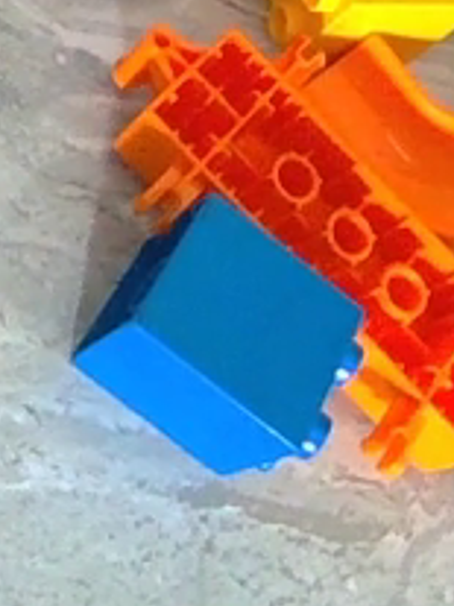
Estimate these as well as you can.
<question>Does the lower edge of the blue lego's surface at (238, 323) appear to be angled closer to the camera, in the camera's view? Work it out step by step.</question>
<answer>Normal (right, down, forward): [0.45, -0.26, -0.85]
Result: yes</answer>
